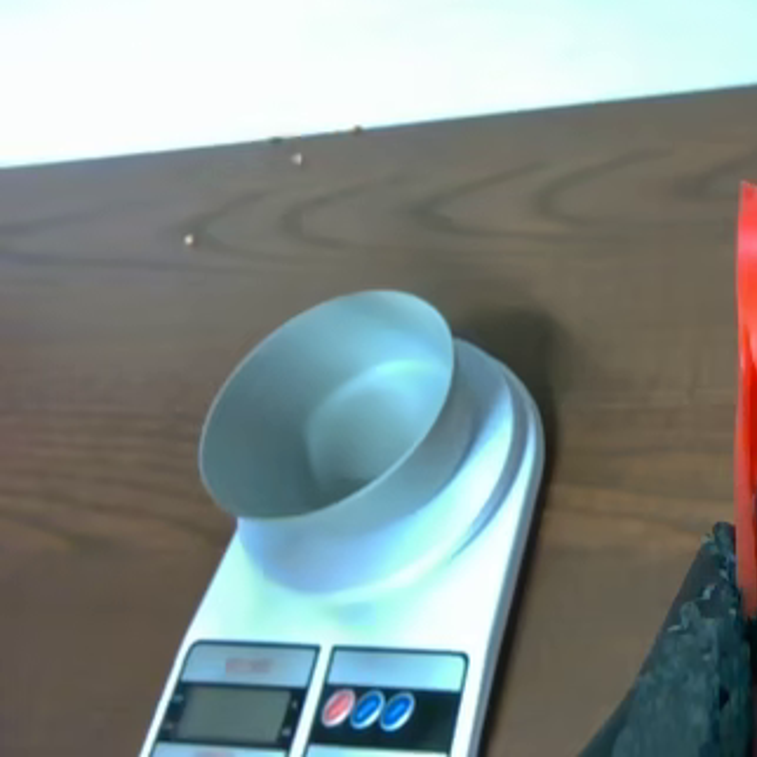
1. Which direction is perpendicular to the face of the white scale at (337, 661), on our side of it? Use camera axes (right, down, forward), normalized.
x=-0.53, y=-0.46, z=-0.72
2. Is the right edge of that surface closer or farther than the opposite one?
closer
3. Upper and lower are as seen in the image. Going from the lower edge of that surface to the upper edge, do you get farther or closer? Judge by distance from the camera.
farther
